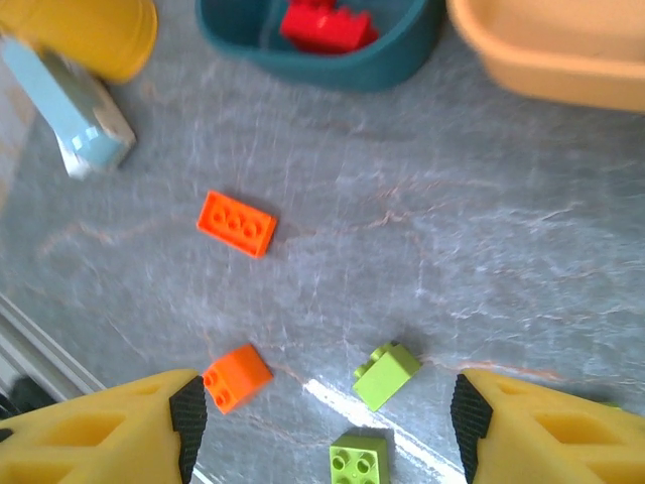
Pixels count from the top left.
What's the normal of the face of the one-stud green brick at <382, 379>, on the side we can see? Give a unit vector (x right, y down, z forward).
x=-0.42, y=-0.11, z=-0.90
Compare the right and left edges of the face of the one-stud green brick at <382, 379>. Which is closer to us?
right
